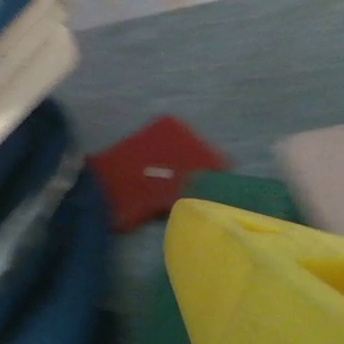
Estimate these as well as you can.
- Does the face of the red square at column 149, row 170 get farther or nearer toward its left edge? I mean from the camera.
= Farther
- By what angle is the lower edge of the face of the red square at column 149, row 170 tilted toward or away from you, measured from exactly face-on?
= Toward by 37 deg
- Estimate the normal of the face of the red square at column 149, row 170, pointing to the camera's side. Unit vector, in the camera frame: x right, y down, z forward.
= (-0.20, -0.59, -0.78)
